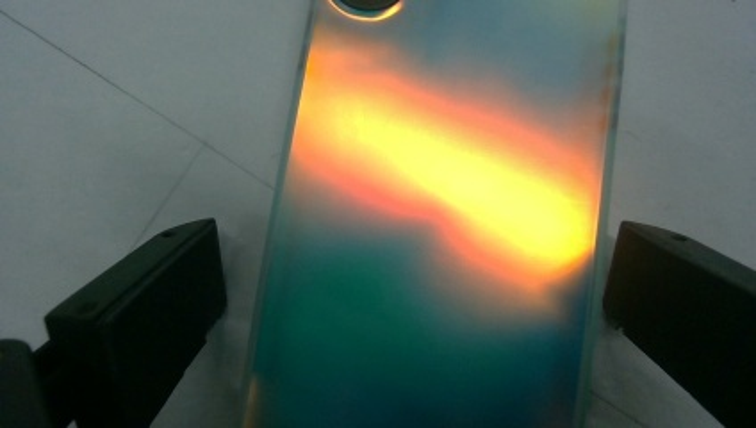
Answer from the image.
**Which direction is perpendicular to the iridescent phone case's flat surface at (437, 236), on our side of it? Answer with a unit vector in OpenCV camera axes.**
[-0.01, -0.09, -1.00]

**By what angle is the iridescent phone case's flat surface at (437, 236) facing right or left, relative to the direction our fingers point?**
Left by 1 degree.

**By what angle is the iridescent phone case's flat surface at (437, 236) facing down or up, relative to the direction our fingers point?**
Up by 23 degrees.

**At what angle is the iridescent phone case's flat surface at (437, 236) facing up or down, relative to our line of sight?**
Up by 2 degrees.

